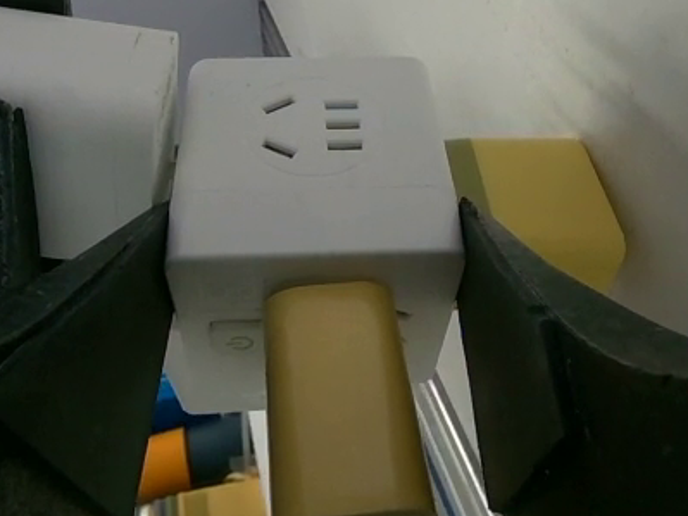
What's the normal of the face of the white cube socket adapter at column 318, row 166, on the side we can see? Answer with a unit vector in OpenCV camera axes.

[0.06, -0.54, -0.84]

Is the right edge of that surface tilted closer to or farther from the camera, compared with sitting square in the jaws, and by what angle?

farther from the camera by 4 deg

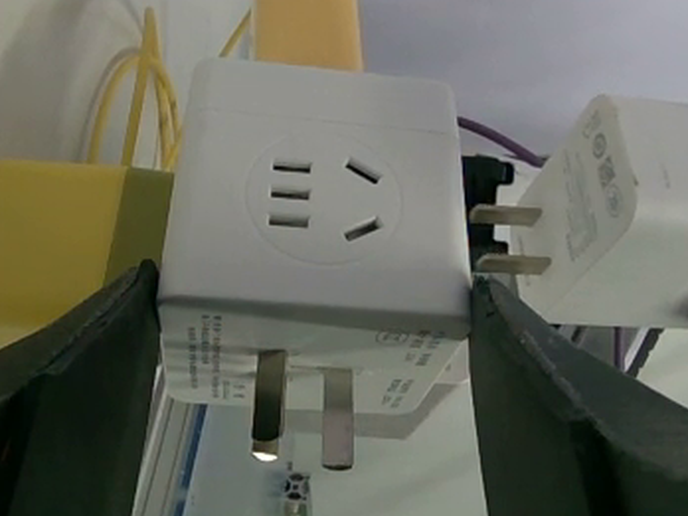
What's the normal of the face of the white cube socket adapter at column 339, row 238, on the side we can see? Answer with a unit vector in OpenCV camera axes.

[0.13, -0.47, -0.88]

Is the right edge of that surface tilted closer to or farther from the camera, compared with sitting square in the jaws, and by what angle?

farther from the camera by 8 deg

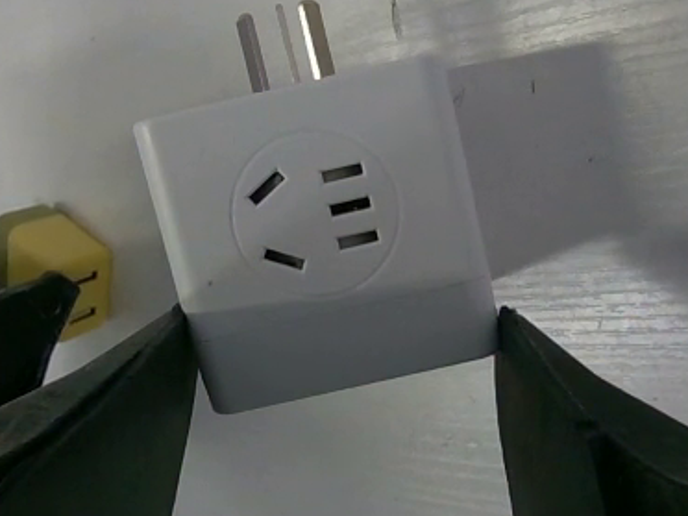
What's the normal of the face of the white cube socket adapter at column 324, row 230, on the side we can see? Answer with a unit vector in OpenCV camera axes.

[-0.02, 0.21, -0.98]

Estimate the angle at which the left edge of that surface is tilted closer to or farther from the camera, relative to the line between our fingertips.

closer to the camera by 2 deg

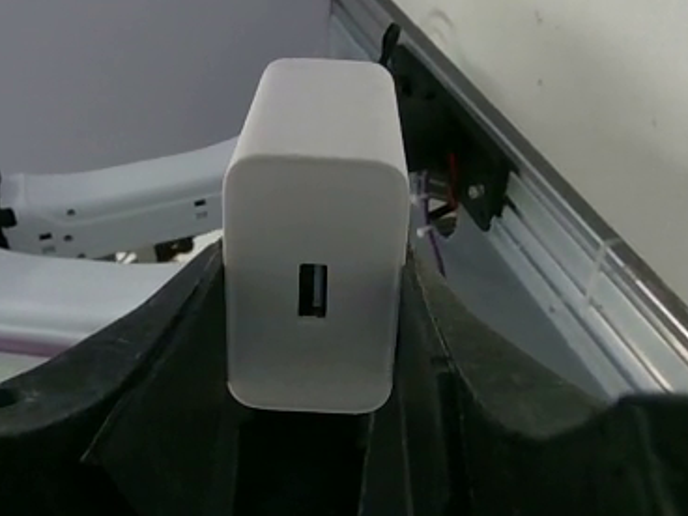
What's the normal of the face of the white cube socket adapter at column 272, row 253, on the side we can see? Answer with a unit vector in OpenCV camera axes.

[-0.02, 0.52, -0.85]

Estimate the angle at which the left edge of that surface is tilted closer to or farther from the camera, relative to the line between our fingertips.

farther from the camera by 1 deg

